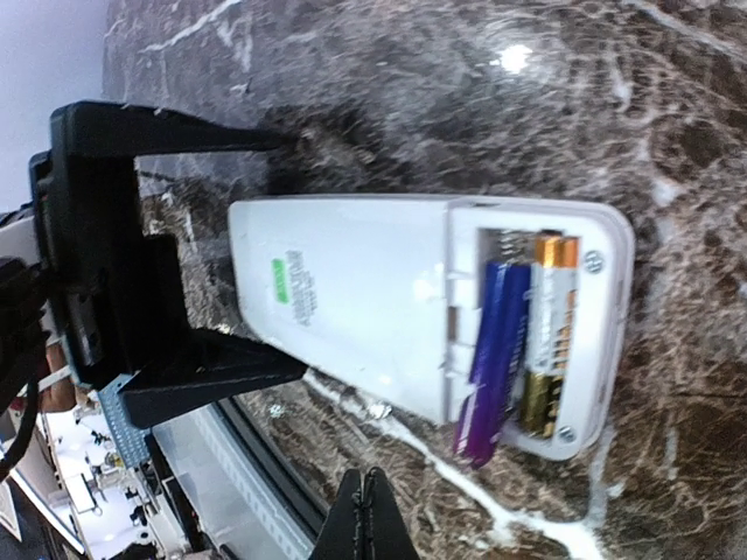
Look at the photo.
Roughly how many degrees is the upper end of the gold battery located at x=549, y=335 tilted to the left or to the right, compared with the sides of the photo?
right by 6°
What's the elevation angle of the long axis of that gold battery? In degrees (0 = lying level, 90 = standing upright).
1°
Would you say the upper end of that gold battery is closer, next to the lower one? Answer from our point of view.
yep
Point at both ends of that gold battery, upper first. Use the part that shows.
x=556, y=234 and x=534, y=436
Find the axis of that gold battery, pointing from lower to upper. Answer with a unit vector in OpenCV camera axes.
[-0.04, -0.97, -0.23]
